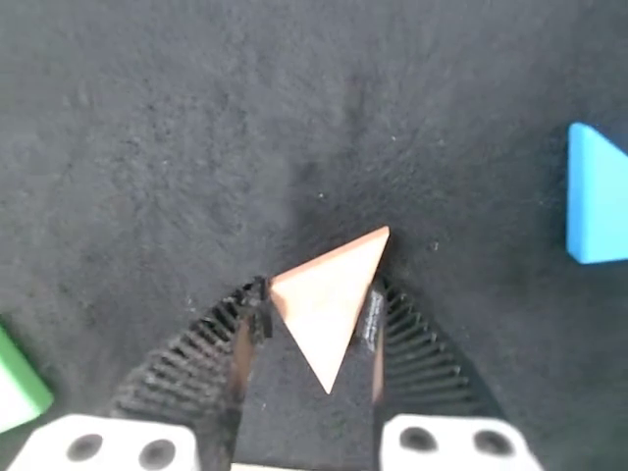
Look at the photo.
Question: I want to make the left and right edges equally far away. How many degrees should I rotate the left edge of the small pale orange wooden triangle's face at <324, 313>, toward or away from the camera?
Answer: Turn it toward the camera by 4°

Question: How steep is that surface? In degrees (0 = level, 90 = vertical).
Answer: 2°

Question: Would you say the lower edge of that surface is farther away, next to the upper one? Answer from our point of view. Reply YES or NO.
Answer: YES

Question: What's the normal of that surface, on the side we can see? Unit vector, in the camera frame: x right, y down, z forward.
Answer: x=-0.09, y=0.32, z=-0.94

